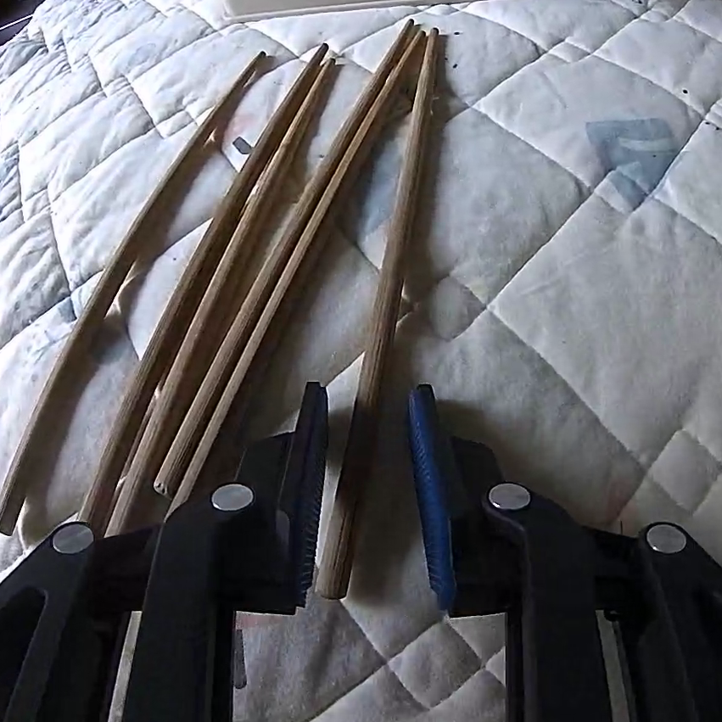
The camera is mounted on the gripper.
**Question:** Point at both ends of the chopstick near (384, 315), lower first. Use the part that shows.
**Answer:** (327, 597) and (434, 29)

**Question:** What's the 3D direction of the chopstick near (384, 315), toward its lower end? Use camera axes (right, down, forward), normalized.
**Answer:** [-0.18, 0.88, -0.43]

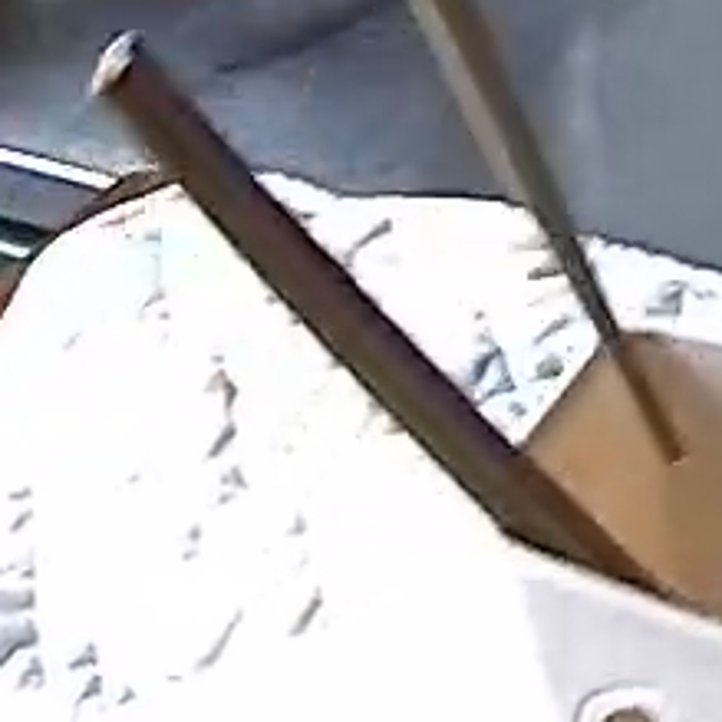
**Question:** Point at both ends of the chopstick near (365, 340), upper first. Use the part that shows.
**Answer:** (104, 53) and (643, 614)

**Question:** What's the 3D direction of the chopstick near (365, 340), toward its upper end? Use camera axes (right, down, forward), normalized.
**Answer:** [-0.66, -0.65, -0.38]

